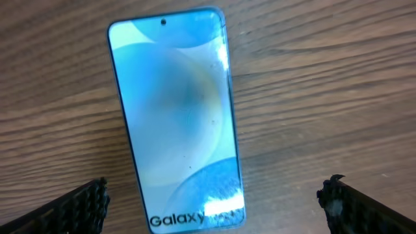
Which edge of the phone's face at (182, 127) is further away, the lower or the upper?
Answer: The lower edge.
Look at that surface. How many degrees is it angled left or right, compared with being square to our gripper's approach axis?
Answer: Right by 2 deg.
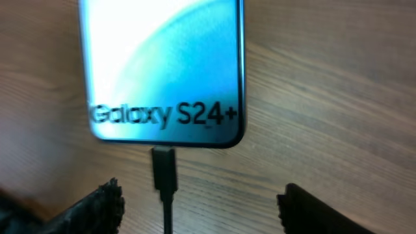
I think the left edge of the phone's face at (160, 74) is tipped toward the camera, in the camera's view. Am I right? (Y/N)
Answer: N
